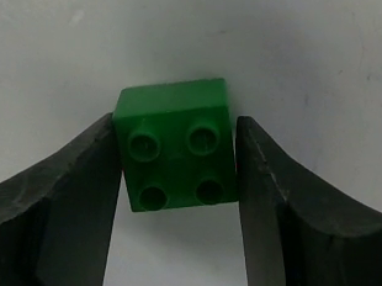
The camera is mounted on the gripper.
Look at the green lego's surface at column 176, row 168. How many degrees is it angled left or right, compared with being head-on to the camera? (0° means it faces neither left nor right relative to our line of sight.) Left by 4°
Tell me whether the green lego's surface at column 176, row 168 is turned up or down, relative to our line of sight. Down
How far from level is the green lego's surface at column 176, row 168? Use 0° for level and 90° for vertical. 3°
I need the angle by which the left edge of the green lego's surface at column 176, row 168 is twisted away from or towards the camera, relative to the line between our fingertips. Away from the camera by 1°
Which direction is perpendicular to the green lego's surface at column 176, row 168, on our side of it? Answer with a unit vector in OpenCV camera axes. (-0.04, 0.45, -0.89)
